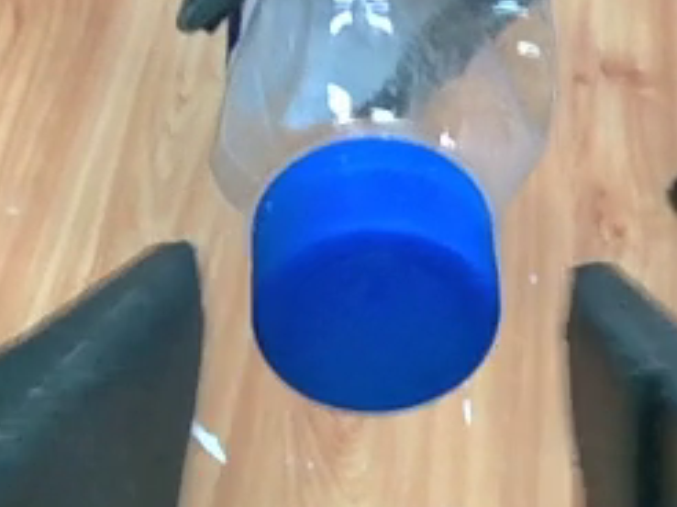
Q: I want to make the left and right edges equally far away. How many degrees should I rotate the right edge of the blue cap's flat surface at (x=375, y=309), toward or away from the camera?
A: turn it 2° toward the camera
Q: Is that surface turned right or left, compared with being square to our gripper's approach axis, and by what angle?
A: 5° right
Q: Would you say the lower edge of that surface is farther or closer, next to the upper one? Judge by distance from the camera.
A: farther
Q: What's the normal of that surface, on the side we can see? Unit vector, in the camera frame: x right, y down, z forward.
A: x=0.01, y=0.57, z=-0.82
